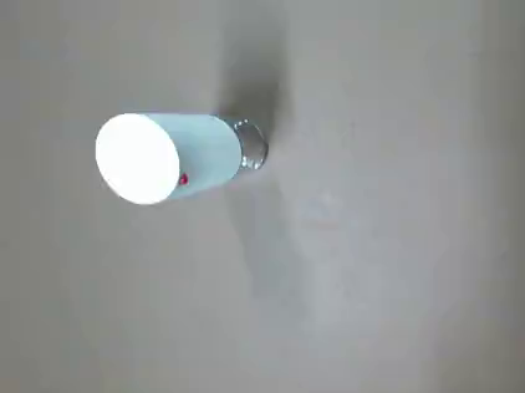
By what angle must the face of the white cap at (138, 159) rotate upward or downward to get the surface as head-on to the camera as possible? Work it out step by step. Normal (right, down, forward): x=-0.33, y=0.14, z=-0.93
Result: Turn it upward by 6 degrees
